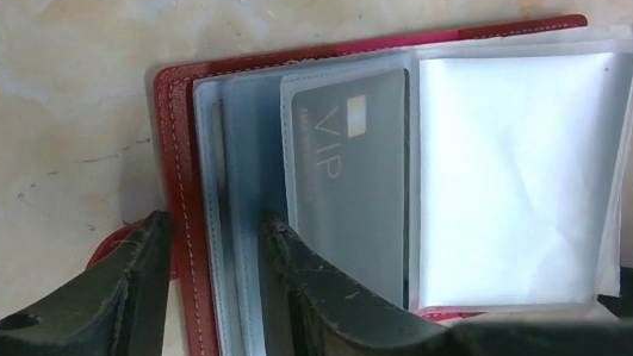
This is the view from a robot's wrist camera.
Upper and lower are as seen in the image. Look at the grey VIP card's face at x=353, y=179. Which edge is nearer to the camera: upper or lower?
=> Upper
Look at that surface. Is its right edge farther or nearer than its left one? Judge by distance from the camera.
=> Farther
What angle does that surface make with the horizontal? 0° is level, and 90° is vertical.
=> 3°
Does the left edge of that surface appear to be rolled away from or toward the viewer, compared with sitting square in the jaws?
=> Toward
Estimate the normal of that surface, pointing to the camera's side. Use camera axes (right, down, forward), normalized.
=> x=0.53, y=0.22, z=-0.82
